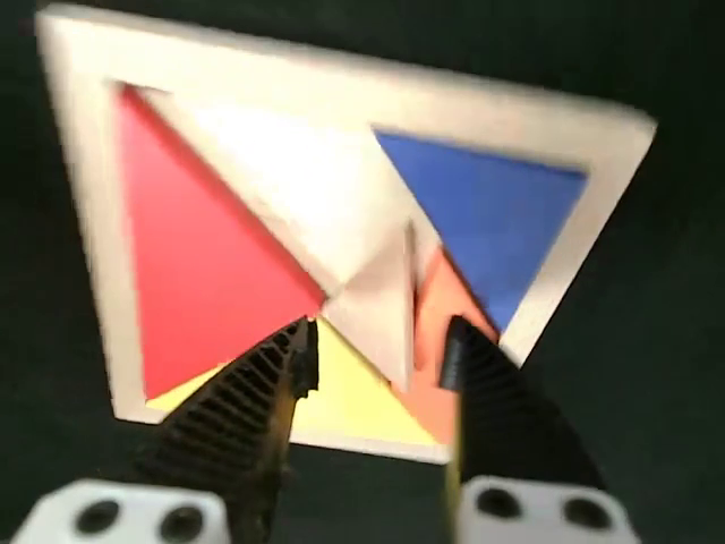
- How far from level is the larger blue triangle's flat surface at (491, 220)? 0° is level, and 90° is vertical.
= 2 deg.
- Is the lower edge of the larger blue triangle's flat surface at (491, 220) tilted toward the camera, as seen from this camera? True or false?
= False.
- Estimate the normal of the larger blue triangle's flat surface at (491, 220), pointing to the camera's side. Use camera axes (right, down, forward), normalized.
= [-0.03, 0.58, -0.82]
